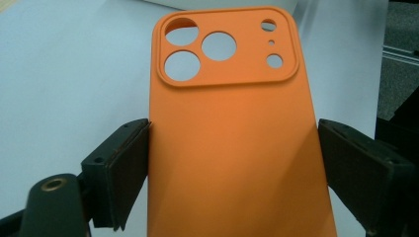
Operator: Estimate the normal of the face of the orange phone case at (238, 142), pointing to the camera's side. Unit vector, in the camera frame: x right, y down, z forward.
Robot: [-0.01, -0.28, -0.96]
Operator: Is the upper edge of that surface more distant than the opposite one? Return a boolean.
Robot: true
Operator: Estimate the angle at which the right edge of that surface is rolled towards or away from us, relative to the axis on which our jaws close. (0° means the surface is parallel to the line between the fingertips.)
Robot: 1° towards us
